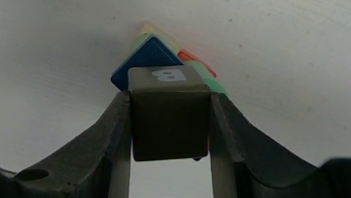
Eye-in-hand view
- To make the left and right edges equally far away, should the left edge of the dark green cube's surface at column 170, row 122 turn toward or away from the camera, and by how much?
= turn it 7 degrees away from the camera
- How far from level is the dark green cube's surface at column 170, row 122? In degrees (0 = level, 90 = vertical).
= 4 degrees
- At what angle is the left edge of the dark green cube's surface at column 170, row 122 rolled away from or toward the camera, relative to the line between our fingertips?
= 7 degrees toward the camera
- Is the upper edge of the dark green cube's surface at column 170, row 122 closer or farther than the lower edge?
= closer
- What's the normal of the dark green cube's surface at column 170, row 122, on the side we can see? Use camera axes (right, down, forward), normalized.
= (0.12, 0.30, -0.95)
